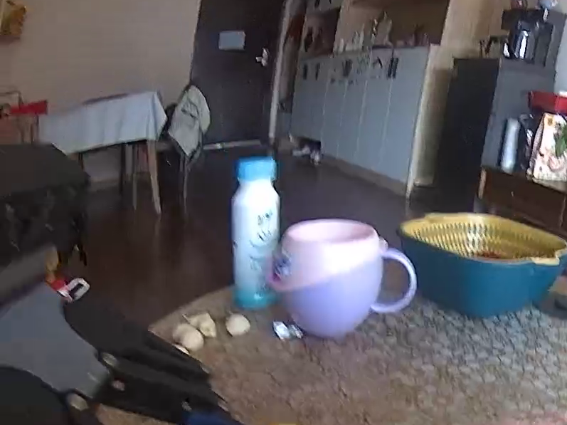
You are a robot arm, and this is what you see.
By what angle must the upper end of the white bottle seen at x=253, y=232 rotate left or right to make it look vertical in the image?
turn it left by 3 degrees

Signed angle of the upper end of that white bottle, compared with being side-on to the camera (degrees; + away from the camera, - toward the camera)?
-11

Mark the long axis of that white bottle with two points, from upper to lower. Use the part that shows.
x=259, y=154 and x=252, y=310

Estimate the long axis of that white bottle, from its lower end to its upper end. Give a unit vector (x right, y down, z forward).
(0.03, -0.99, -0.16)

